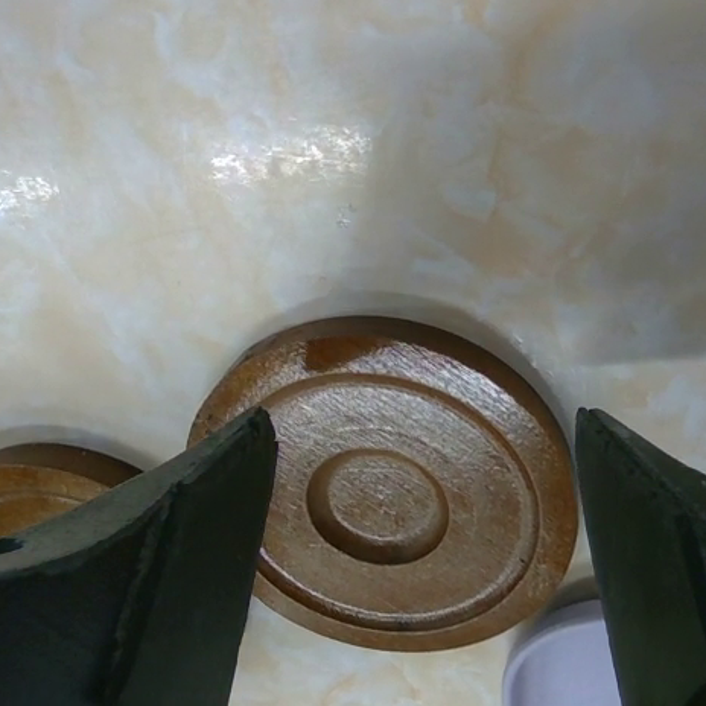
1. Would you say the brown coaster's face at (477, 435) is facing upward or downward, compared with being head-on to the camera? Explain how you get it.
Normal (right, down, forward): [-0.24, 0.44, -0.87]
Result: Down
